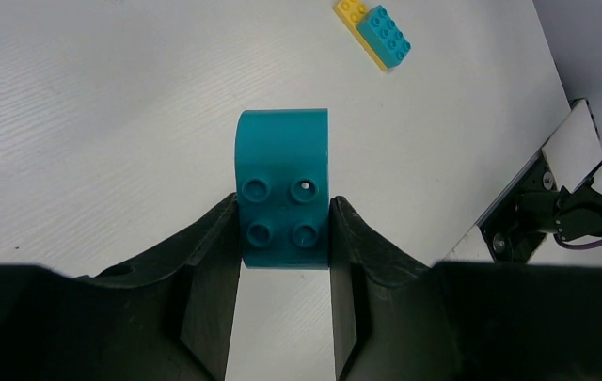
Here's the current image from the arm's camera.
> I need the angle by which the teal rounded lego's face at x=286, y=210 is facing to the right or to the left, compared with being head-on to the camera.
to the left by 5 deg
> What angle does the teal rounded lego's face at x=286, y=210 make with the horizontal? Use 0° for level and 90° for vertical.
37 deg
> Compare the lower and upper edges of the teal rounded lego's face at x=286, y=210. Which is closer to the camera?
the upper edge
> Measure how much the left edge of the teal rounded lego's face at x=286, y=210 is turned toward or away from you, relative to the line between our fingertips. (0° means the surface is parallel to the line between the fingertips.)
away from me by 3 deg
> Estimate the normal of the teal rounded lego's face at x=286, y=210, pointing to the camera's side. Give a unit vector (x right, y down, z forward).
x=-0.05, y=0.34, z=-0.94
